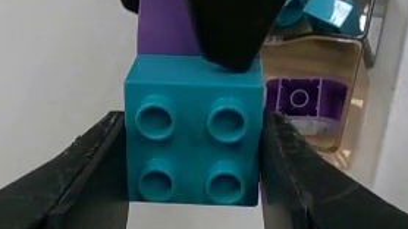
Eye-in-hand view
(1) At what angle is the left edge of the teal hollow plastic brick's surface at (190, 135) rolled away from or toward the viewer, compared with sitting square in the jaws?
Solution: Away by 2 degrees.
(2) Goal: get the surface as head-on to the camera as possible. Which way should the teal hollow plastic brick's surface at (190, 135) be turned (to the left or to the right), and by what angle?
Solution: Turn it right by 5 degrees.
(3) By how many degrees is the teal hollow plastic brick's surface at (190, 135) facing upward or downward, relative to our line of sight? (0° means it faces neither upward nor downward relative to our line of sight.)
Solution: Down by 22 degrees.
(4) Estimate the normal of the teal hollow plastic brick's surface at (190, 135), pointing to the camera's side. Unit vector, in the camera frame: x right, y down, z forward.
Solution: [-0.06, 0.34, -0.94]
